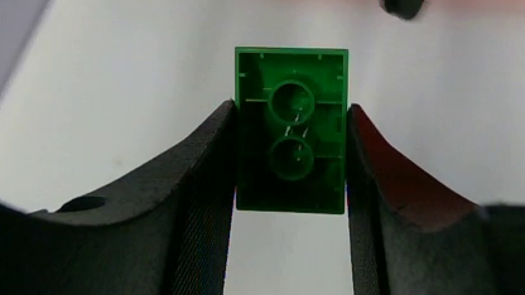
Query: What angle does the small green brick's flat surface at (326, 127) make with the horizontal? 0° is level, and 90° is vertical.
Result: 30 deg.
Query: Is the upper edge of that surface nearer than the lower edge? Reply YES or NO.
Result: YES
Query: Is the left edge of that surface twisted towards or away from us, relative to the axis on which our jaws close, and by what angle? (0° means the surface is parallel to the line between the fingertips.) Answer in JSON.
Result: {"direction": "away", "degrees": 4}
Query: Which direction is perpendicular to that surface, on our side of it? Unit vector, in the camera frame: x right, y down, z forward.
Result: (-0.18, 0.22, -0.96)
